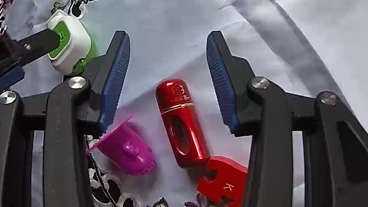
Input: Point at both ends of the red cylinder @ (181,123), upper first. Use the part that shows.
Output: (169,79) and (194,166)
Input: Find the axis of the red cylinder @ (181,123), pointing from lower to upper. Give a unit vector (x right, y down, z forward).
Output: (-0.27, -0.95, 0.16)
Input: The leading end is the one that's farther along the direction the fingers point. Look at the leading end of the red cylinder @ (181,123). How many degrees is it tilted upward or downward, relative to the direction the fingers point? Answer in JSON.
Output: {"direction": "up", "degrees": 33}
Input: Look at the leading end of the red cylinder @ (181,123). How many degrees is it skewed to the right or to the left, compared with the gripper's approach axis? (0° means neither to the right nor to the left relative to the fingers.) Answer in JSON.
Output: {"direction": "left", "degrees": 17}
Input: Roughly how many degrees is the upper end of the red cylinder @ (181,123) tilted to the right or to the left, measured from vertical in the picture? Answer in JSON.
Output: {"direction": "left", "degrees": 16}
